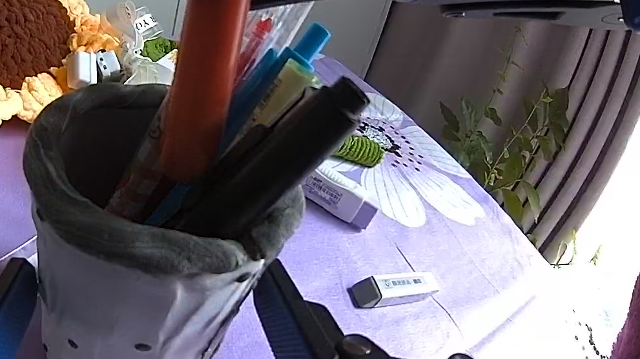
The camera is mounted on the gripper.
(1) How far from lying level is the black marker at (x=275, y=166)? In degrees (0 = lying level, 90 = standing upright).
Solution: 60 degrees
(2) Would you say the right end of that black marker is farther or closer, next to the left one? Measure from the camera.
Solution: closer
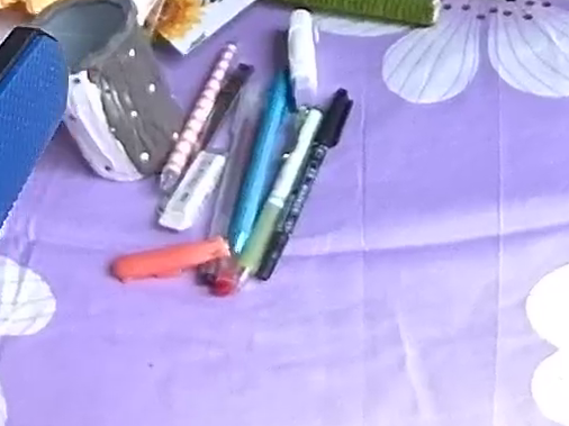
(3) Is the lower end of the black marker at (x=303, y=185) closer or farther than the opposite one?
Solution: closer
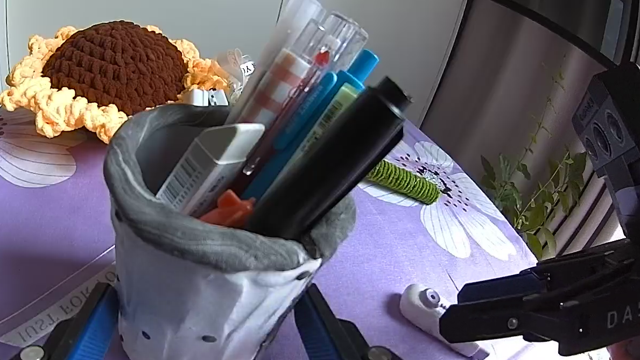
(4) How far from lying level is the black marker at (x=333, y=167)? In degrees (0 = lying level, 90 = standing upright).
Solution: 65 degrees
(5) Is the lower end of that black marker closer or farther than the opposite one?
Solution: farther
